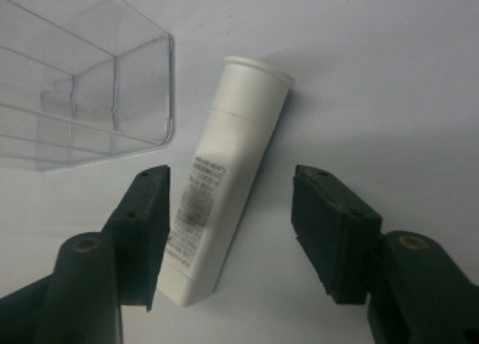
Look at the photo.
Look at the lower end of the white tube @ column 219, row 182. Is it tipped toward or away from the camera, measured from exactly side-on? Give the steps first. Ends: lower column 178, row 304; upper column 260, row 62
Axis, upper to lower (right, down, forward): [-0.33, 0.93, 0.17]
Result: Away.
